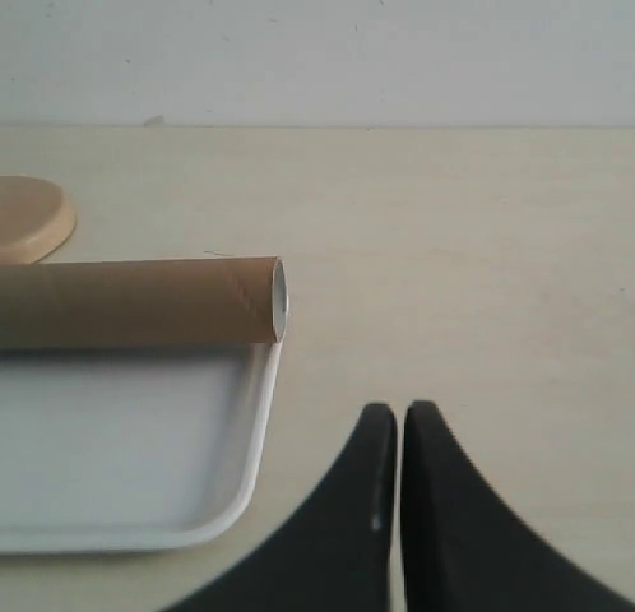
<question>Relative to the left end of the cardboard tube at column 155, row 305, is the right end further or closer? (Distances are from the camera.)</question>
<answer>closer</answer>
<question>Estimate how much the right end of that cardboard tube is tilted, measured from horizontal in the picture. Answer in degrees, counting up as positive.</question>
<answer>1</answer>
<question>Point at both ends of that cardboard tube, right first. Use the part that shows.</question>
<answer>column 287, row 304 and column 0, row 307</answer>
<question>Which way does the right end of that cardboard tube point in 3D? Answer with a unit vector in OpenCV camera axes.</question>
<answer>[0.99, -0.01, -0.10]</answer>
